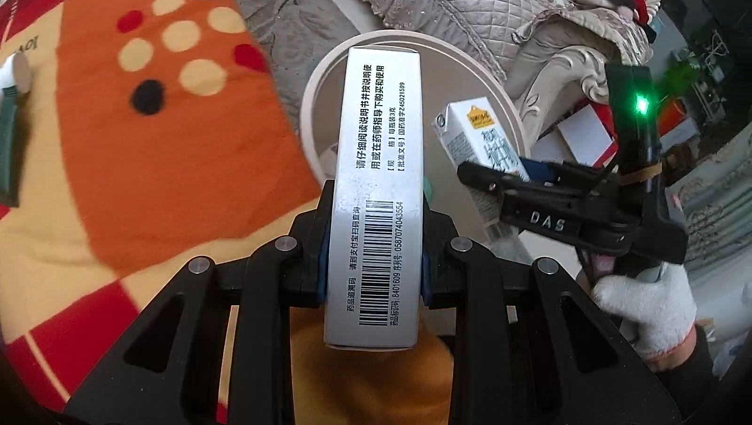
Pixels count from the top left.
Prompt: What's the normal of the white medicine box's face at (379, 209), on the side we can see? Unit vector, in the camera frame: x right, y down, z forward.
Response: (0.02, -0.07, -1.00)

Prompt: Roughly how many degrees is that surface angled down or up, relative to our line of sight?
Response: Up by 5 degrees

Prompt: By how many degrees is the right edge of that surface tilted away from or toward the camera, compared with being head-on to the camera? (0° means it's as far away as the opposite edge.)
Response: Away from the camera by 2 degrees

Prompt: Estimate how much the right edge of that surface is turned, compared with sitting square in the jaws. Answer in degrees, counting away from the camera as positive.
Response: 0

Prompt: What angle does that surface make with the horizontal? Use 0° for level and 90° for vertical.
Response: 17 degrees

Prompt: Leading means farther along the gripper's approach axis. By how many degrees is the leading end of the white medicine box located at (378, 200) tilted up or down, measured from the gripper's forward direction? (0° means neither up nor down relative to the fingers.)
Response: Up by 53 degrees

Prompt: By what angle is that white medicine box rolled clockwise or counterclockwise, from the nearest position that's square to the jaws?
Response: Clockwise by 5 degrees

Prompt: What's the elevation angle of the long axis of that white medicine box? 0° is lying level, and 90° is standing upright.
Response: 10 degrees

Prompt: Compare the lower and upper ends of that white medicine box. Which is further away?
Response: The upper end

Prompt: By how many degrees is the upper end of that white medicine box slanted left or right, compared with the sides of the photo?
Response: Right by 4 degrees

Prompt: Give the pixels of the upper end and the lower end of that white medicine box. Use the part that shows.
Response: (387, 47) and (368, 351)

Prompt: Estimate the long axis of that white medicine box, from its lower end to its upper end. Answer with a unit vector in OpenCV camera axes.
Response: (0.06, -1.00, 0.07)

